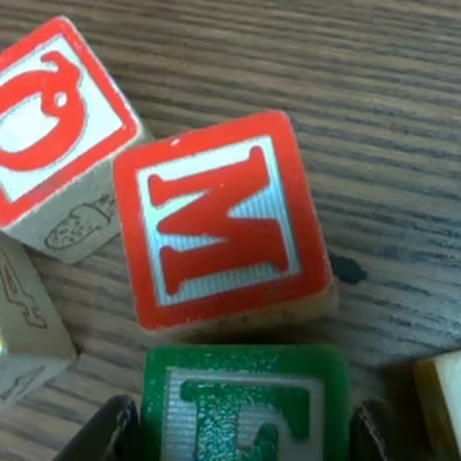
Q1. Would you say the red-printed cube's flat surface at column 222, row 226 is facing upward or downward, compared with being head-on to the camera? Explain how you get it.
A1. Normal (right, down, forward): (-0.16, -0.21, -0.96)
Result: Upward

